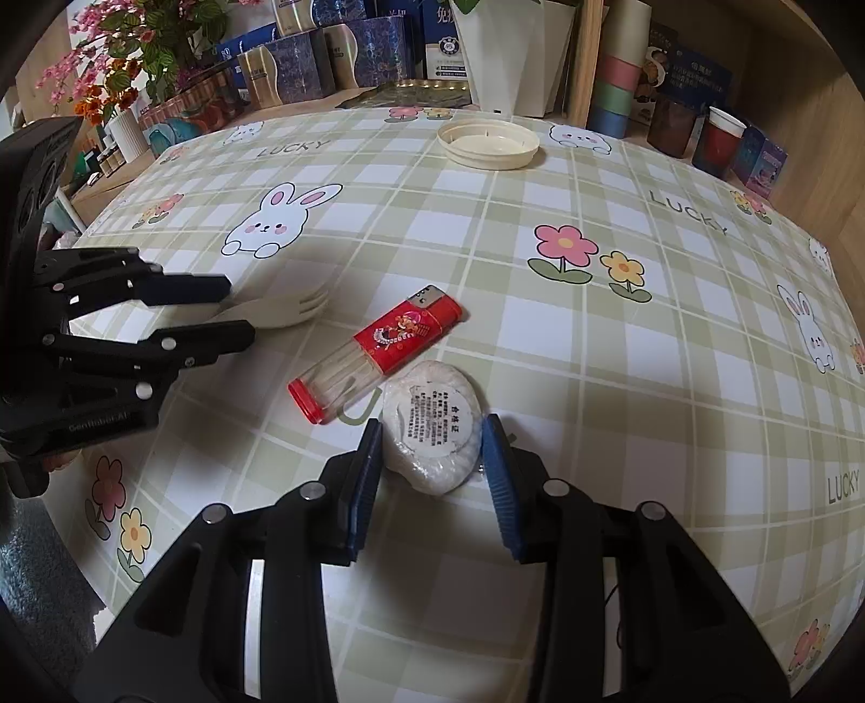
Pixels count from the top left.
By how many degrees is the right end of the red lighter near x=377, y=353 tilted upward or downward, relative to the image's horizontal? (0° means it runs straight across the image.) 35° up
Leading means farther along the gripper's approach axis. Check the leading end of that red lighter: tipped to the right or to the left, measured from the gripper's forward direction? right
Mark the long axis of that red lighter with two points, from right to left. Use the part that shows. x=457, y=299 and x=298, y=408
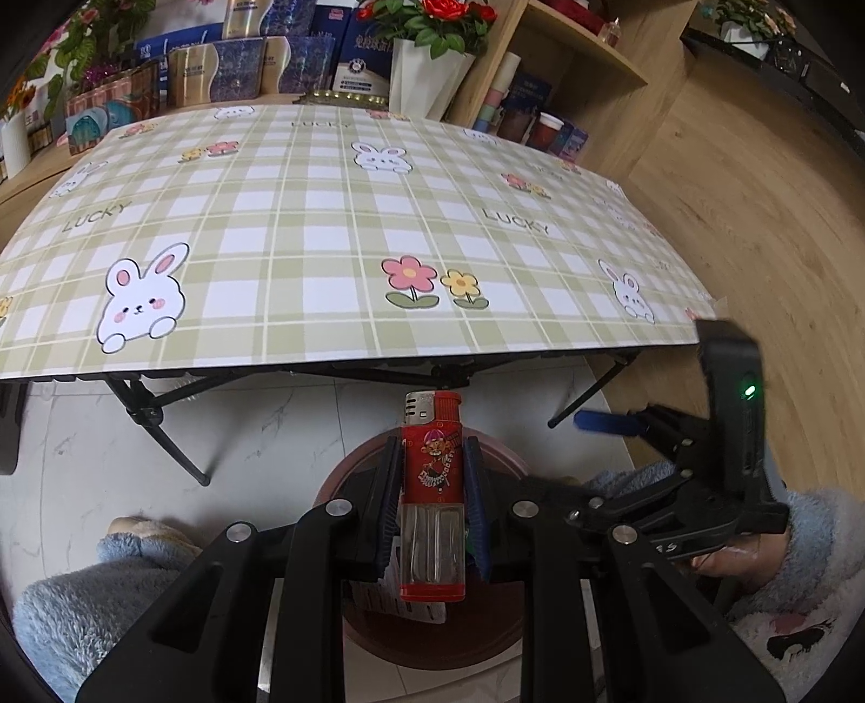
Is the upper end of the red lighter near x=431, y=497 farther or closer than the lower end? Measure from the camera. farther
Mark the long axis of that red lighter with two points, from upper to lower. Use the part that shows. x=428, y=391 and x=434, y=602
